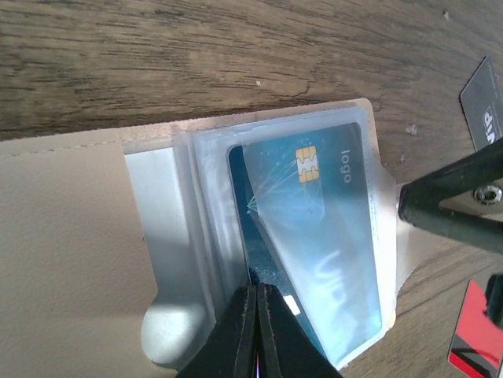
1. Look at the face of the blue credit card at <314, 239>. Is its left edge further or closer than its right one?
closer
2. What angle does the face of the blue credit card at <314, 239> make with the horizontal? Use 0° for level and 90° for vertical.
2°
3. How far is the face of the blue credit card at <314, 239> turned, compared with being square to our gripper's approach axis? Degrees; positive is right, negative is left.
35
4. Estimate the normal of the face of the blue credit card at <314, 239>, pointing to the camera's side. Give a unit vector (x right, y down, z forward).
x=0.53, y=0.04, z=-0.85
